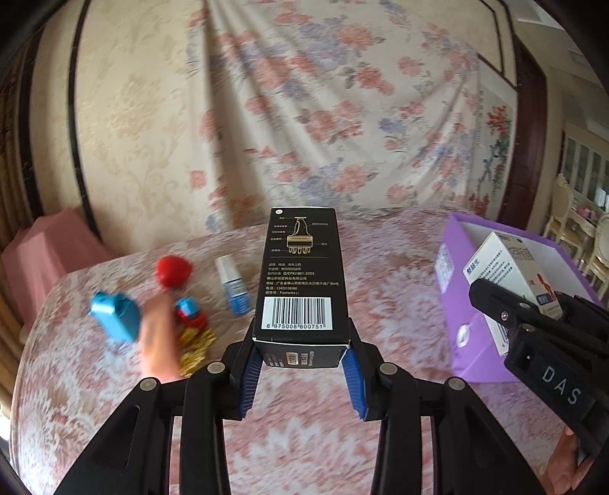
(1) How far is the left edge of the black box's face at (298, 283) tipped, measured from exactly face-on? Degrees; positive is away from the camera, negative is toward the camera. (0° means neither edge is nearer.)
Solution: 1
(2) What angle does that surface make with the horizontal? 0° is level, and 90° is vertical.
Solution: 14 deg
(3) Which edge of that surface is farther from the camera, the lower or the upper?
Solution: The upper edge
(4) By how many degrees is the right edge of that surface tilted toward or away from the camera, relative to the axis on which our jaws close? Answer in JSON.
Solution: {"direction": "toward", "degrees": 1}
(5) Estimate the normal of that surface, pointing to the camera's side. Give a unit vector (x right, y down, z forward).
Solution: (0.00, -0.69, -0.73)
